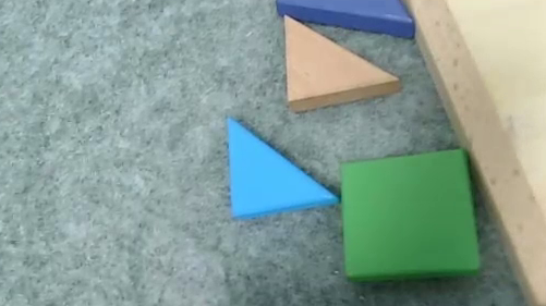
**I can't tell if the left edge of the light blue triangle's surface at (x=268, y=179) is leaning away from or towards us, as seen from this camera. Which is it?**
Away from us.

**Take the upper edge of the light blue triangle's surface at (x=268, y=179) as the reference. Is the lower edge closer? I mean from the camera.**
Yes.

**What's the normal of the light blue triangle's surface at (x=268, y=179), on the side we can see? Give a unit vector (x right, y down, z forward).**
(-0.19, -0.40, -0.90)

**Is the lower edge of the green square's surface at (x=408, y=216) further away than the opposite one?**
No.

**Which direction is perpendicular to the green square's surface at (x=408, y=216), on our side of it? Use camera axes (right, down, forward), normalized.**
(-0.22, -0.41, -0.88)

